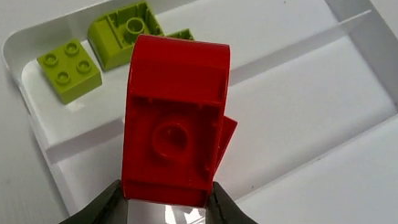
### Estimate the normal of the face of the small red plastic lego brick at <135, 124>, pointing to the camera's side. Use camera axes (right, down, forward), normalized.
x=-0.04, y=0.23, z=-0.97

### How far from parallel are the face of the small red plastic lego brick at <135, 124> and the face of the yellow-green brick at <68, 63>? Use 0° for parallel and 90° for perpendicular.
37°

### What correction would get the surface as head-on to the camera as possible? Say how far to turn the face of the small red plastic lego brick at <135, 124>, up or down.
turn it up by 16°

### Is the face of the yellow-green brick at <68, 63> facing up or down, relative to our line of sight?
up

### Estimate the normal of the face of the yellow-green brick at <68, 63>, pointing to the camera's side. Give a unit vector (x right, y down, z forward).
x=0.19, y=-0.35, z=-0.92

